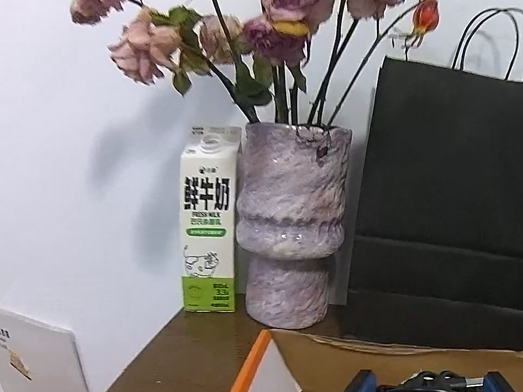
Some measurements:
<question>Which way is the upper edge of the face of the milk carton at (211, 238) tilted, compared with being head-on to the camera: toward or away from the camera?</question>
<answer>Toward</answer>
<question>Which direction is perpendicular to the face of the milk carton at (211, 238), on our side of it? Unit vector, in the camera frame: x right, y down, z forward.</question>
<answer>x=-0.06, y=0.16, z=-0.99</answer>
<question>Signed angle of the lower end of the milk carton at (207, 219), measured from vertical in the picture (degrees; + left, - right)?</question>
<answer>-1</answer>
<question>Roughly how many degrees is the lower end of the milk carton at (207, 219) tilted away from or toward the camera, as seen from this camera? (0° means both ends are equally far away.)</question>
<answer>12 degrees away</answer>
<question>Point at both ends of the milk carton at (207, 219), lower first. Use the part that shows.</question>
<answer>(212, 313) and (210, 125)</answer>
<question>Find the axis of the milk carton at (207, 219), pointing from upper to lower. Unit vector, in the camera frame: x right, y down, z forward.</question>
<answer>x=-0.02, y=0.99, z=0.15</answer>
